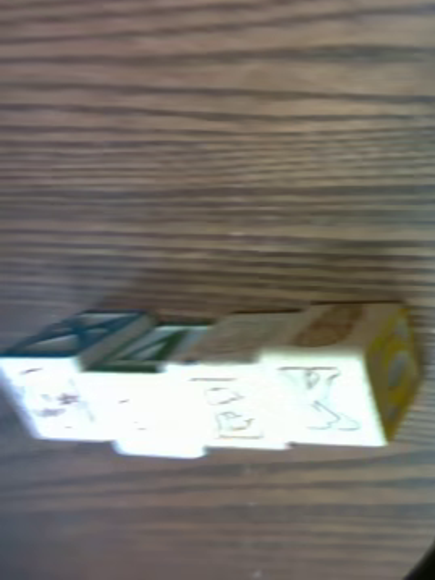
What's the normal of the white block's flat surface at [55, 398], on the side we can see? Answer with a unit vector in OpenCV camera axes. [-0.59, 0.40, -0.70]
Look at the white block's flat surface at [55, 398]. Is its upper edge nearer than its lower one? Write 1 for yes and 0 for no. 1
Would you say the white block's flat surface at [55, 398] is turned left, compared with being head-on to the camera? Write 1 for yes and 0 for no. 1
